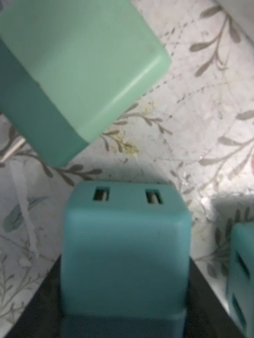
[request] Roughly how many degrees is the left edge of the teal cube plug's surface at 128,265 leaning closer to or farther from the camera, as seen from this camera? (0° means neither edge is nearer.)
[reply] Closer by 1°
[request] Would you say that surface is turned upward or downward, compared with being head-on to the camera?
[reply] Down
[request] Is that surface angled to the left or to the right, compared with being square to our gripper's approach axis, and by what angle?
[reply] Left by 1°
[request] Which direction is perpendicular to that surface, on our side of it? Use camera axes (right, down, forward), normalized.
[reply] (0.02, 0.24, -0.97)
